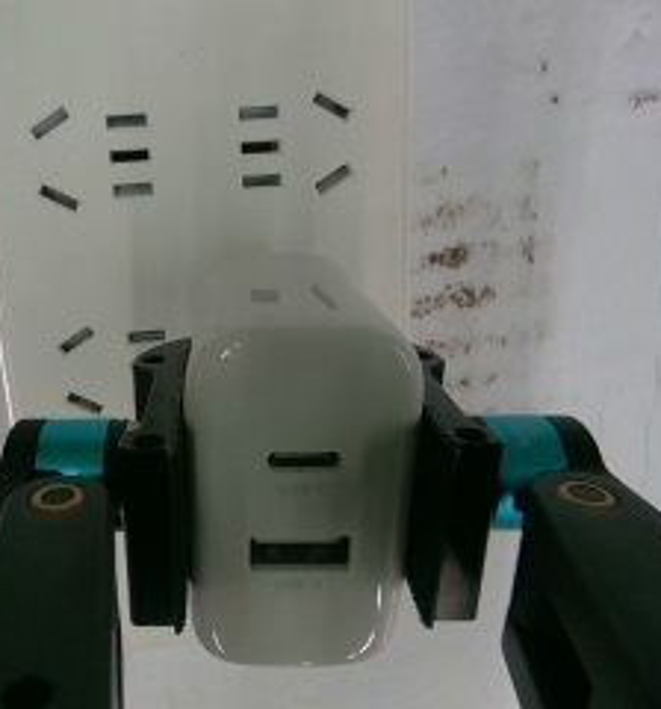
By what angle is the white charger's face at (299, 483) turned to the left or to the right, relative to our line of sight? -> right by 8 degrees
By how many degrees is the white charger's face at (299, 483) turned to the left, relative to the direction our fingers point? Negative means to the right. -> 0
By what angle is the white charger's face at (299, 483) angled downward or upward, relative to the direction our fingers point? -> up by 1 degree
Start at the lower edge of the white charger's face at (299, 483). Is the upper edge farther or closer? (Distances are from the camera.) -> closer
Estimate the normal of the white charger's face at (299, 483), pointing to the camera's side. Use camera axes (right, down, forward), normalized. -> [0.18, 0.28, -0.94]
